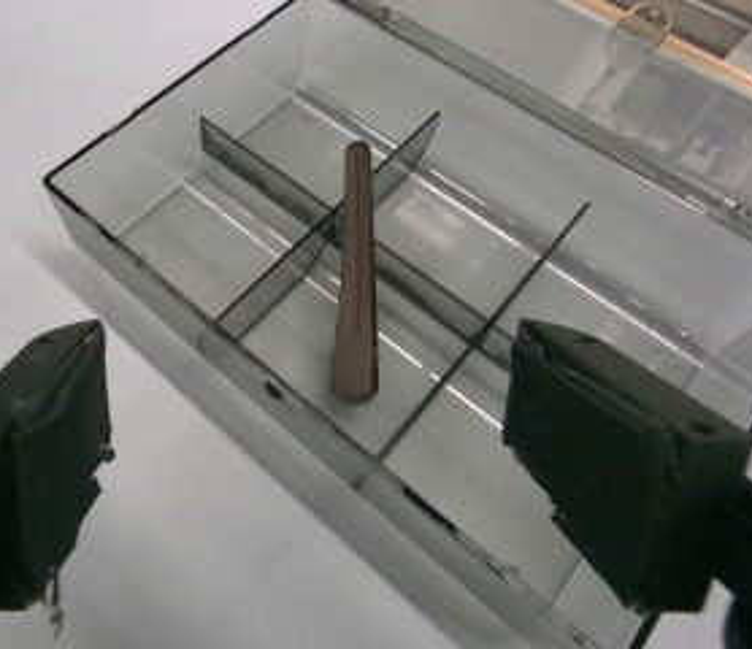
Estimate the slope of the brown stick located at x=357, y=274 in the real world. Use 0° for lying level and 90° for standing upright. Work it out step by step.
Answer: Ends: upper x=360, y=141; lower x=355, y=401
Axis, lower to upper (right, down, forward): [0.01, -0.96, 0.29]
Up: [0.18, -0.43, -0.88]
Result: 9 degrees
